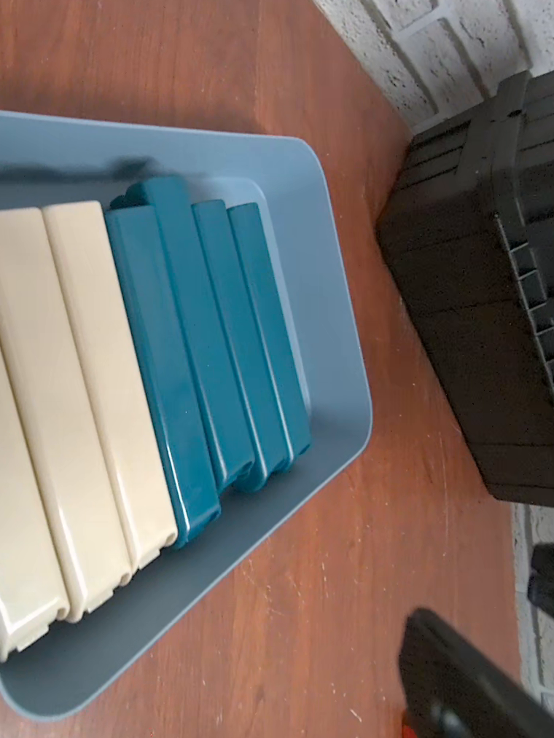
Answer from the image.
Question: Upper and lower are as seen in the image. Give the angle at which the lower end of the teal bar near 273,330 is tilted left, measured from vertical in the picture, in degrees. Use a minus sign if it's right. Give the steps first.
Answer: Ends: lower 305,457; upper 241,205
Result: -14

